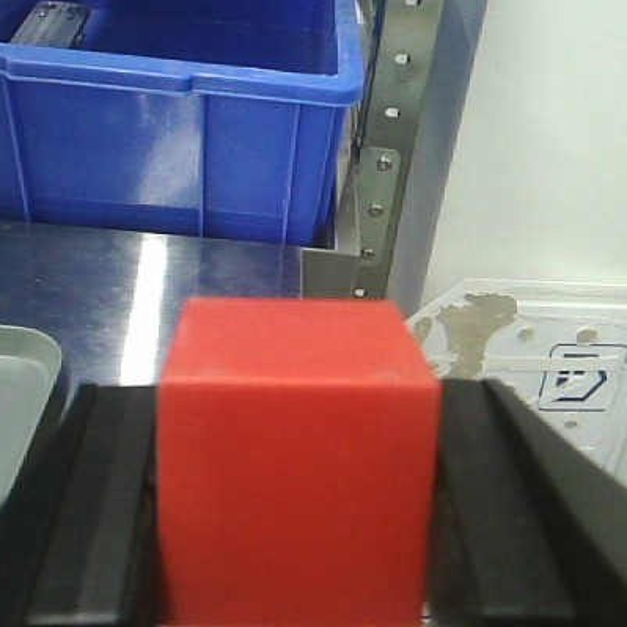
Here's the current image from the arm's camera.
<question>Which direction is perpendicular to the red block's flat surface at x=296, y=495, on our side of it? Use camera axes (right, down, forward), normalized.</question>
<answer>x=0.12, y=0.46, z=-0.88</answer>
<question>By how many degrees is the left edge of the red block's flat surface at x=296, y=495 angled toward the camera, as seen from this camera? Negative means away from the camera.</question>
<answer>7</answer>
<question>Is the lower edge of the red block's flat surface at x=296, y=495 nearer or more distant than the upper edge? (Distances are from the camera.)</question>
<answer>More distant.</answer>
